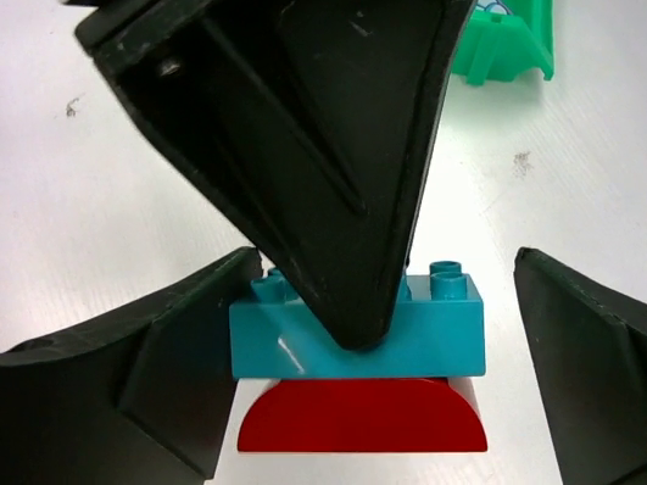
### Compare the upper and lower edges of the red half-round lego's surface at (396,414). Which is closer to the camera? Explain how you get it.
Normal (right, down, forward): x=-0.20, y=0.21, z=-0.96
Result: Upper

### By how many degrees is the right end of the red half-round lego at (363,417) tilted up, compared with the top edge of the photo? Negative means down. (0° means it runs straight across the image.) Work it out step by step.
Ends: right (484,415); left (240,419)
Result: 1

